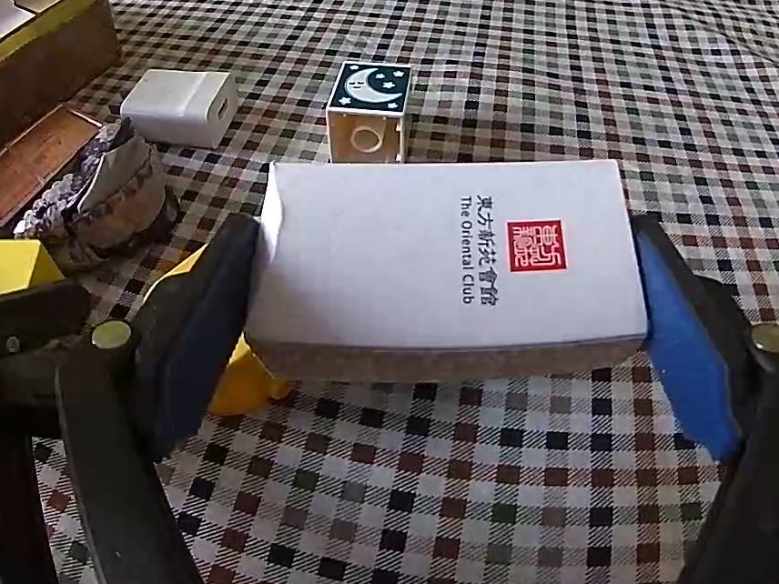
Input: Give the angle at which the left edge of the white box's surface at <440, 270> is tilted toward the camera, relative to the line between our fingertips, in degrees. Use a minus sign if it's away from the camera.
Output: -1
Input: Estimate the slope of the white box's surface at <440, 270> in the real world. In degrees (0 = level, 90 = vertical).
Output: 15°.
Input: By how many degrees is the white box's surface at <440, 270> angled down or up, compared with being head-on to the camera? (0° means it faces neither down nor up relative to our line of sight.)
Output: 22° up.
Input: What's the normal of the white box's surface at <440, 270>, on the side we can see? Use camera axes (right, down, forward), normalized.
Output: (-0.08, -0.34, -0.94)
